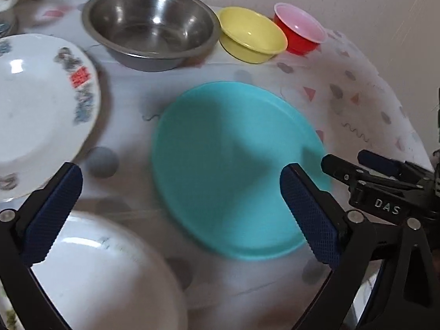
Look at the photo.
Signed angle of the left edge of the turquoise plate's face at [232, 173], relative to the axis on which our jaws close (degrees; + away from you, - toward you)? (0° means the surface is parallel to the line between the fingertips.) -11
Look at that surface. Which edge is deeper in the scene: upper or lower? Upper.
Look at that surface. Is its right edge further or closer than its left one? Further.
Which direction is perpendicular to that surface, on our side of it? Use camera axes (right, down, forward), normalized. x=0.34, y=-0.41, z=-0.85
